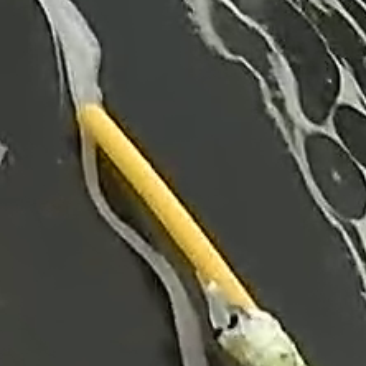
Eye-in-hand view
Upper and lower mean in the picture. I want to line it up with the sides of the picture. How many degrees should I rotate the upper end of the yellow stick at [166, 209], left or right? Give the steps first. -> Ends: upper [80, 106]; lower [246, 315]
Result: Turn it right by 38 degrees.
